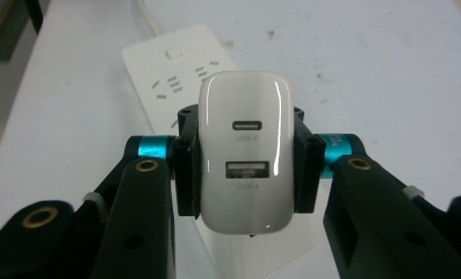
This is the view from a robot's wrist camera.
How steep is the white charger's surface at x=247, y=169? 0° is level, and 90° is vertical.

31 degrees.

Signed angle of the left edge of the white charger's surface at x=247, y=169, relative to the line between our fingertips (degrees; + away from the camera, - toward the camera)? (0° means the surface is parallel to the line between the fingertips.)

3

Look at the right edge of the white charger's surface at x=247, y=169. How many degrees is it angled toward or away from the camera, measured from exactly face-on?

4 degrees away.

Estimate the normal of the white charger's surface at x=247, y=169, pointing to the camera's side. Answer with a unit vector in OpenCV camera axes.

(0.00, 0.03, -1.00)

